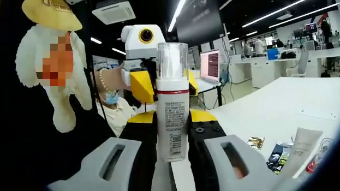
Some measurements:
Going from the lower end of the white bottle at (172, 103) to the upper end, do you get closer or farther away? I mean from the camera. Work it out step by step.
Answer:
Ends: upper (172, 43); lower (173, 161)
Axis, lower to upper (right, down, forward): x=0.00, y=-0.99, z=-0.13
Result: Closer
